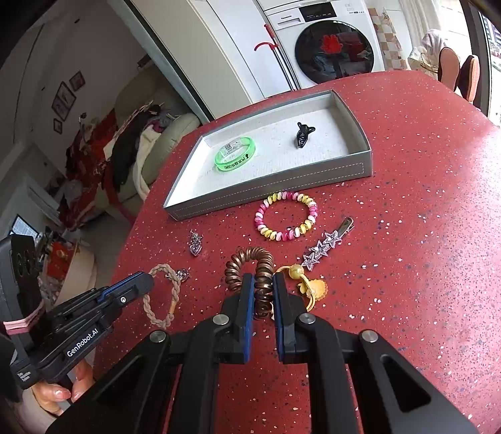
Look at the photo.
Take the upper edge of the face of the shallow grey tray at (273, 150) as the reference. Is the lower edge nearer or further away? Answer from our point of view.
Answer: nearer
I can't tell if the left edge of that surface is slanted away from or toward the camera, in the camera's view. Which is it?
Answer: away
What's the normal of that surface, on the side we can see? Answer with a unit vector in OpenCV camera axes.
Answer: x=-0.45, y=-0.58, z=-0.68
